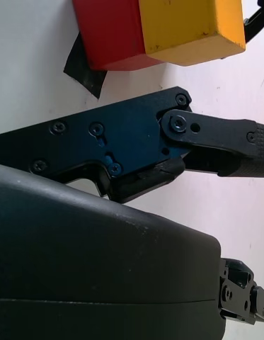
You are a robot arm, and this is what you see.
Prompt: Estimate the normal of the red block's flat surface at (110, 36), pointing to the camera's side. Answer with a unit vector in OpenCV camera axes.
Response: x=-0.67, y=0.31, z=-0.68

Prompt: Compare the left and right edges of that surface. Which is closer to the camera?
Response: Right

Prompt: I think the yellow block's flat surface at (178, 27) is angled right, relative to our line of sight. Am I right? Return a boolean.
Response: False

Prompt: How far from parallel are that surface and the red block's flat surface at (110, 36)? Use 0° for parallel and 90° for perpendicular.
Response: 3 degrees

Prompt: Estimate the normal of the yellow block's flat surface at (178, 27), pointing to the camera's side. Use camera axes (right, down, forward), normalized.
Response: x=-0.68, y=0.25, z=-0.68

